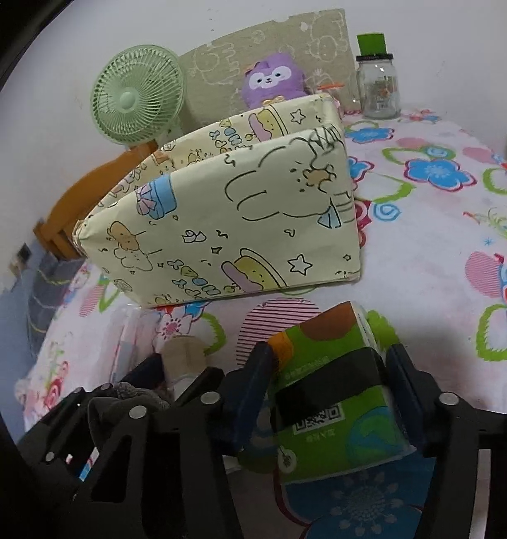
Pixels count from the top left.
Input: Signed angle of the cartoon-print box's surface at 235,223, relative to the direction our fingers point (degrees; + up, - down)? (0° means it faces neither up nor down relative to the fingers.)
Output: -35
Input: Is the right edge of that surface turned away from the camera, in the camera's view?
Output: No
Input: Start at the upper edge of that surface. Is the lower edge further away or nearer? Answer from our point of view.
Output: Further away
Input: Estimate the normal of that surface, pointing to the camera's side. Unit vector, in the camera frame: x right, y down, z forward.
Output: (-0.14, 0.73, -0.67)
